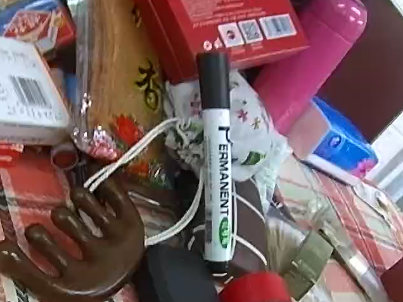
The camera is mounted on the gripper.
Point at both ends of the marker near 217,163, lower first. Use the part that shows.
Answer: 216,275 and 212,52
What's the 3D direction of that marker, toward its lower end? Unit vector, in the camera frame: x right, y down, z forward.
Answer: [0.01, 1.00, -0.01]
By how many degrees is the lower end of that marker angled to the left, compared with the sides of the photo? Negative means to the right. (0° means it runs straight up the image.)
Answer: -1
